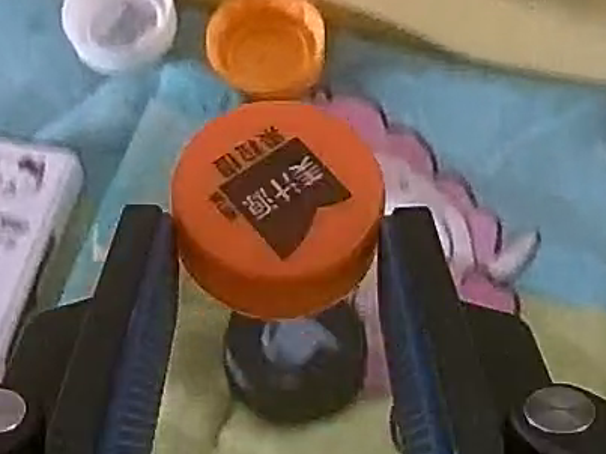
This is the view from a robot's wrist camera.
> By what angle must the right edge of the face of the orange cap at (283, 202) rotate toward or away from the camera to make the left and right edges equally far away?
Turn it toward the camera by 3 degrees
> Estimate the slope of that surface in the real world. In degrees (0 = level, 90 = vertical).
6 degrees
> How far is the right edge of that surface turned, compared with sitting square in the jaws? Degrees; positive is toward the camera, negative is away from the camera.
-3
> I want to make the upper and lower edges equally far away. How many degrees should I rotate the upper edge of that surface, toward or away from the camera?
Turn it toward the camera by 29 degrees
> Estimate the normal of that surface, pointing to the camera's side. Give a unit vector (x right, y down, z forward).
x=0.07, y=-0.46, z=-0.88
